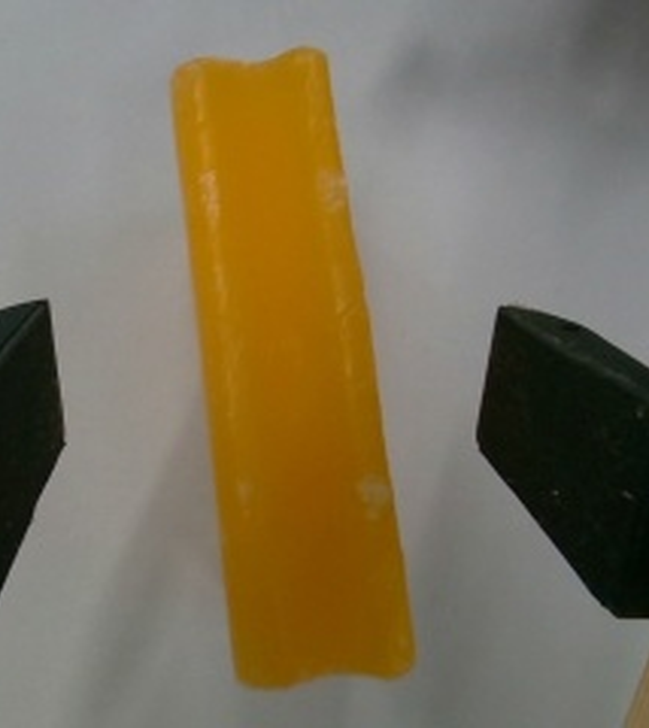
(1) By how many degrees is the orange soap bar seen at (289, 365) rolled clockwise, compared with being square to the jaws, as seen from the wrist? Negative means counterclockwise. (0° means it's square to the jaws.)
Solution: -6
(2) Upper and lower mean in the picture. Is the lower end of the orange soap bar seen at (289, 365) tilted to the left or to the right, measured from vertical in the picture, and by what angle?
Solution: 6 degrees right
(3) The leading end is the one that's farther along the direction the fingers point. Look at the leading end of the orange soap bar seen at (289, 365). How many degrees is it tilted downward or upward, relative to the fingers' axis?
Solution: 63 degrees up
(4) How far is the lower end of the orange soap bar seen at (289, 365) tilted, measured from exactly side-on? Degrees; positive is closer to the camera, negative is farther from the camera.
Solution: 10
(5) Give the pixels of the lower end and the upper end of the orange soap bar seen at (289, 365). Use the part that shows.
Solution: (322, 681) and (255, 51)
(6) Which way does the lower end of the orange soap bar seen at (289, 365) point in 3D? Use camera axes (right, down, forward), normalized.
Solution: (0.11, 0.98, -0.14)
